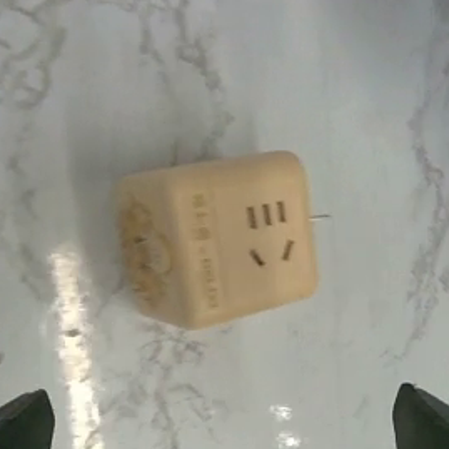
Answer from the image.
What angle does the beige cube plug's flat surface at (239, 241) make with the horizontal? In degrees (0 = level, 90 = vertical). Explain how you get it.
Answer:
Normal (right, down, forward): [0.50, 0.00, -0.86]
Up: [0.49, 0.00, -0.87]
Result: 1°
